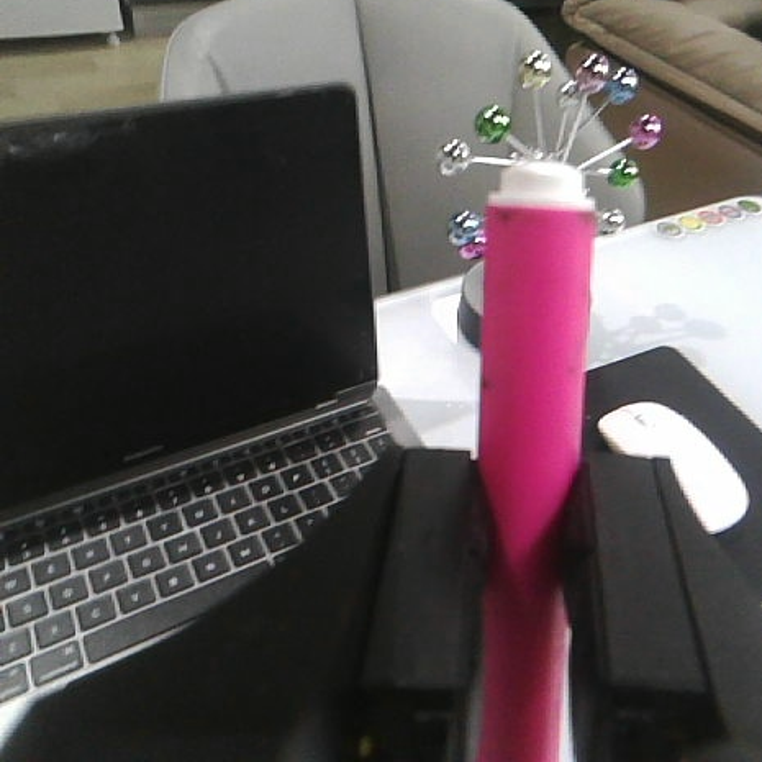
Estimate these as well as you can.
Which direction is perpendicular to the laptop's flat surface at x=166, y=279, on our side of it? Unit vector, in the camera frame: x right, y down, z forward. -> x=0.43, y=0.49, z=-0.76
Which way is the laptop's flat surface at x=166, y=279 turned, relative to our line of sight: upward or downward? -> downward
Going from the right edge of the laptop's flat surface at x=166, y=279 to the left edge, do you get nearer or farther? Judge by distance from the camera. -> nearer
